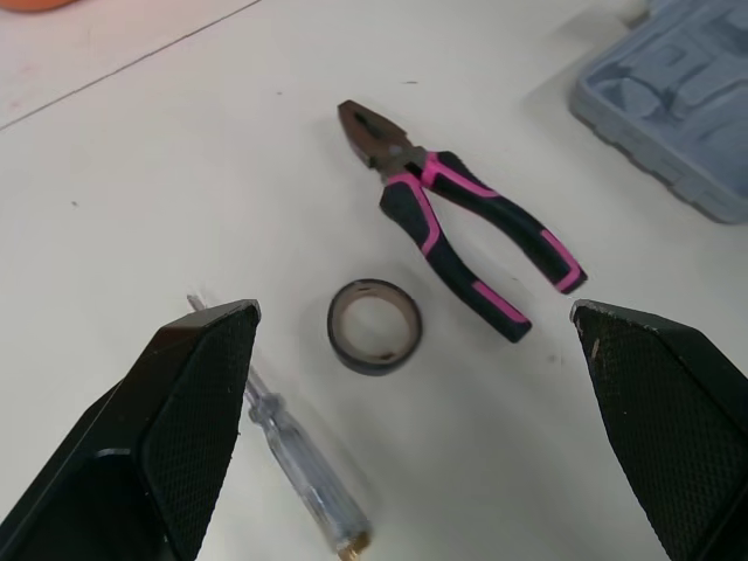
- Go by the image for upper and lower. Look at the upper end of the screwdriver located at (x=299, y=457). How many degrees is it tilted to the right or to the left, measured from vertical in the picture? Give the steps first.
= Ends: upper (x=242, y=370); lower (x=362, y=552)
Result: 33 degrees left
